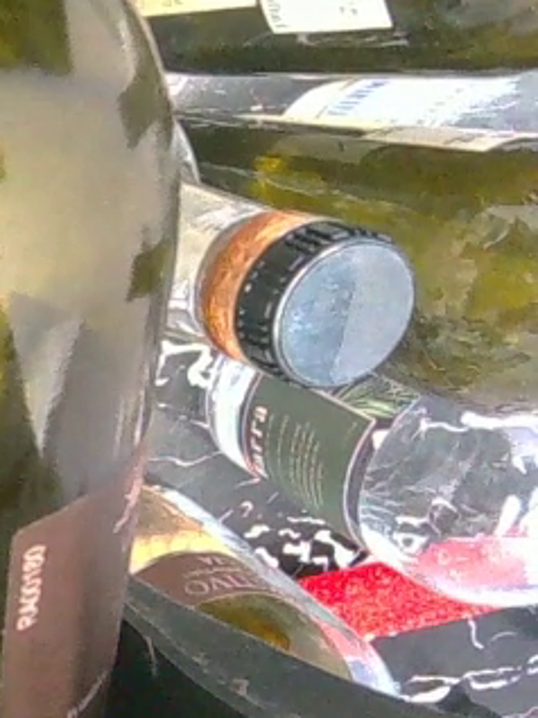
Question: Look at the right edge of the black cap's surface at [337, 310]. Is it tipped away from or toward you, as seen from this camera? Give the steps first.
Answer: Normal (right, down, forward): [0.57, 0.30, -0.77]
Result: Away.

